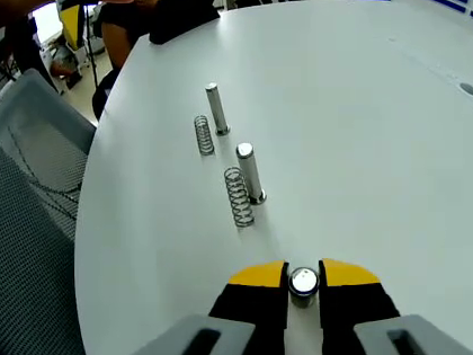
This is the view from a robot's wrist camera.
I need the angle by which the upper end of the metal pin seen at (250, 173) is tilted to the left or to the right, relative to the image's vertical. 16 degrees left.
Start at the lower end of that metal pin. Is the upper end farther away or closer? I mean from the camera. Closer.
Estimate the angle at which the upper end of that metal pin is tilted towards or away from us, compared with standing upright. 1 degree towards.
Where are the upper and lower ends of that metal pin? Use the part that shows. (242, 143) and (259, 204)
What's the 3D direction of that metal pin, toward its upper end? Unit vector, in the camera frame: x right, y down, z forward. [-0.21, -0.59, -0.78]
